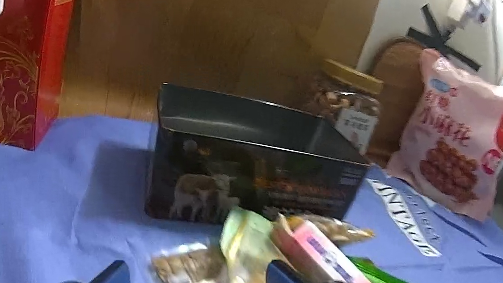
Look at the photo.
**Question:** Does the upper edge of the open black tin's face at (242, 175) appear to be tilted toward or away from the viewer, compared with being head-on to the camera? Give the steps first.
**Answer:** Normal (right, down, forward): (0.26, 0.42, -0.87)
Result: Toward.

